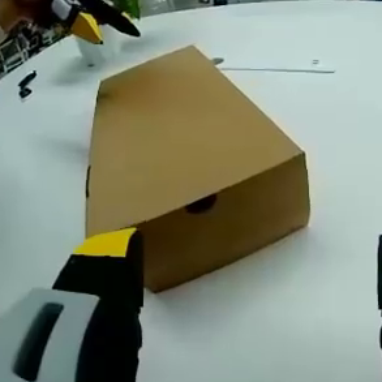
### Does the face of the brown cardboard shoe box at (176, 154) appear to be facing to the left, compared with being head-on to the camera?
Yes.

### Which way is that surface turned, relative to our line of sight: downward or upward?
Up.

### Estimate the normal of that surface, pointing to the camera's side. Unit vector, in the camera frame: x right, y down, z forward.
x=-0.30, y=-0.64, z=-0.71

